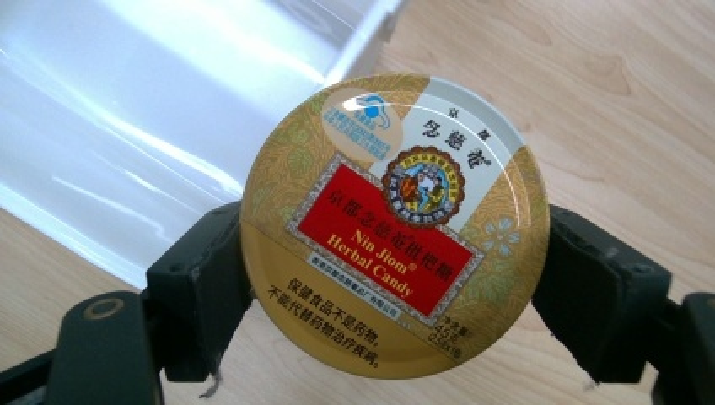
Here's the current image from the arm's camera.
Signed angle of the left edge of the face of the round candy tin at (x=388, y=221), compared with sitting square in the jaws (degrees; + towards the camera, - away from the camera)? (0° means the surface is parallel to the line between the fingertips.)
-1
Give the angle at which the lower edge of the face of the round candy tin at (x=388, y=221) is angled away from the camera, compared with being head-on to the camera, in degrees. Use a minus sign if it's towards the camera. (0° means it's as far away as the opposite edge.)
8
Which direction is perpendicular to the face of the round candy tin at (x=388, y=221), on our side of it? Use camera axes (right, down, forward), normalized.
(-0.02, 0.09, -1.00)
